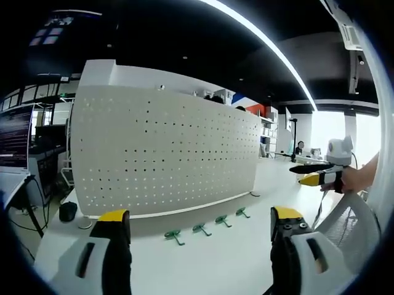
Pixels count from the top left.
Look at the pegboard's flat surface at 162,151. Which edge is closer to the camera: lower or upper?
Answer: upper
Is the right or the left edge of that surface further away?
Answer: right
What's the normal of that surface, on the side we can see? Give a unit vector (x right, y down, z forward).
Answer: (0.50, 0.11, -0.86)
